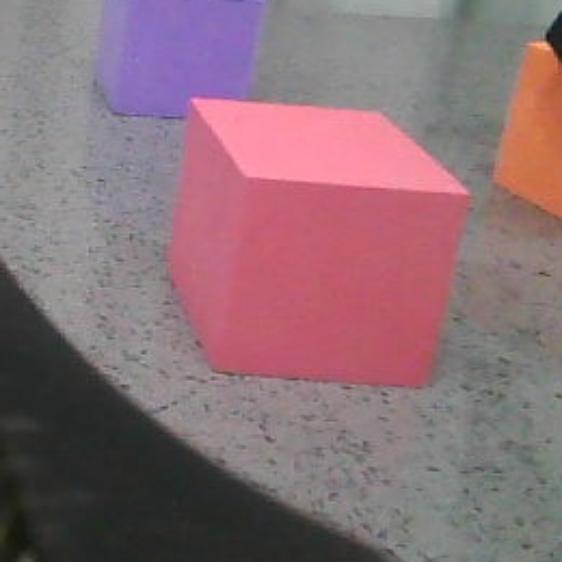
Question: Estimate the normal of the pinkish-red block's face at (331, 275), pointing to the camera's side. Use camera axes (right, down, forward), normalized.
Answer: x=0.25, y=0.48, z=-0.84

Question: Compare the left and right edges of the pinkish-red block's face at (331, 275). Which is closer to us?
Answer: the left edge

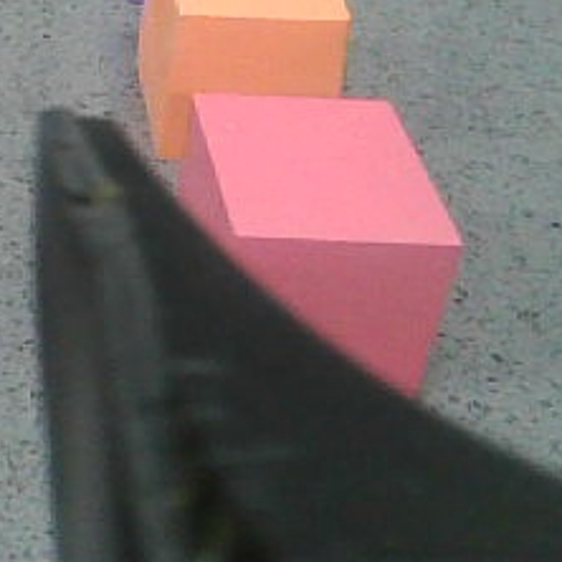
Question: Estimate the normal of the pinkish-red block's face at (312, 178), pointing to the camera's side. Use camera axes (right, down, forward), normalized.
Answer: x=0.19, y=-0.70, z=-0.69

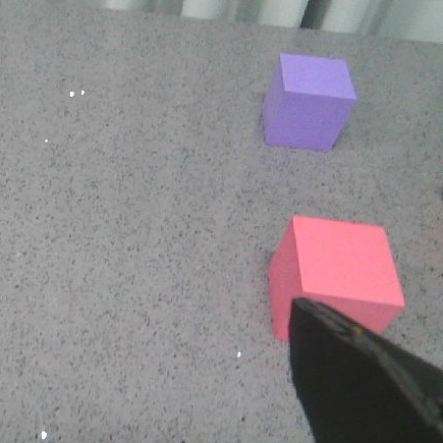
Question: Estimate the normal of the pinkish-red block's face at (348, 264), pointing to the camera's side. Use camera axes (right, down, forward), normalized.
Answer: x=0.19, y=-0.63, z=-0.75

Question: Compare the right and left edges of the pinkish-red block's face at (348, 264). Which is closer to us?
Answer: the left edge

